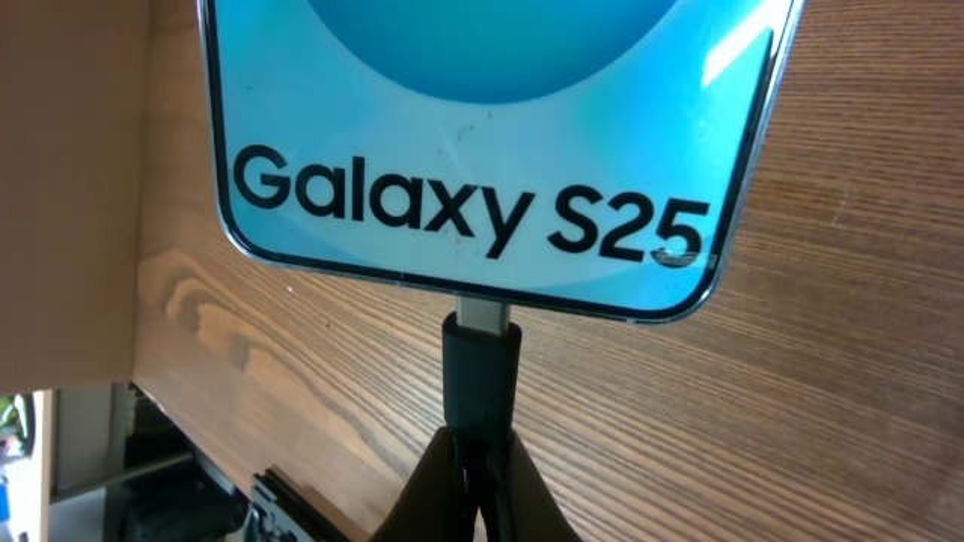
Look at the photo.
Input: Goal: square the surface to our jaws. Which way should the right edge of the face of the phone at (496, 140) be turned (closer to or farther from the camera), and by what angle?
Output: Turn it farther from the camera by 9 degrees.
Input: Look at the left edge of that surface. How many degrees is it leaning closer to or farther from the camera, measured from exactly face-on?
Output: Farther from the camera by 7 degrees.
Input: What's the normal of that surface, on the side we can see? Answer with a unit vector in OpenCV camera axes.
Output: [-0.15, 0.31, -0.94]
